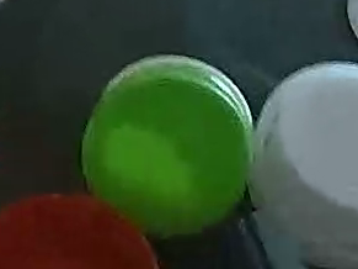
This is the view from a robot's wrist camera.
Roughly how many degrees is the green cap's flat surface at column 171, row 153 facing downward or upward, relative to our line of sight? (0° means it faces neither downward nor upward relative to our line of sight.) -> 3° down
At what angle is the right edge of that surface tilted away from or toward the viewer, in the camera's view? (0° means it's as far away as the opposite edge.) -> 6° away
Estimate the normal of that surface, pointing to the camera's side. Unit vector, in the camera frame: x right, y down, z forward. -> [0.12, 0.02, -0.99]
